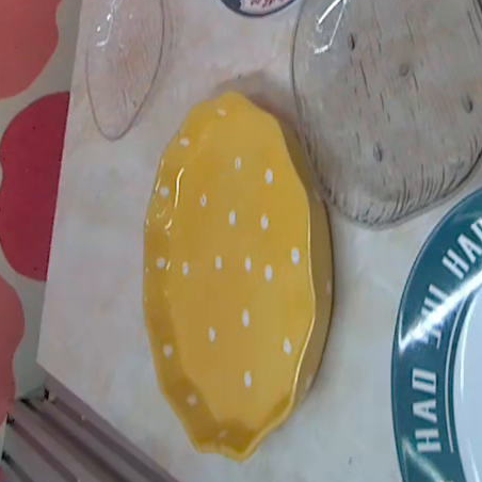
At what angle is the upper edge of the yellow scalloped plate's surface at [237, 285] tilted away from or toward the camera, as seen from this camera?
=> toward by 4°
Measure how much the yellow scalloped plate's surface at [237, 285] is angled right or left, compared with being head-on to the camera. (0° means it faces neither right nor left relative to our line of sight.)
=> left by 56°
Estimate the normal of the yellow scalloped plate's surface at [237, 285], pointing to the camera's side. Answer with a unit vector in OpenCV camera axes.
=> [-0.82, 0.01, -0.57]
